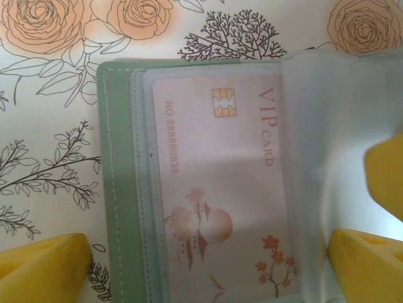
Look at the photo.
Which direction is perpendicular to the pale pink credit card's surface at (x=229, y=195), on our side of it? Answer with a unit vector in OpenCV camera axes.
x=0.10, y=-0.09, z=-0.99

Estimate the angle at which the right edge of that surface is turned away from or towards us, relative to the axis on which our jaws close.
7 degrees away from us

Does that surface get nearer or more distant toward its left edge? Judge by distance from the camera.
nearer

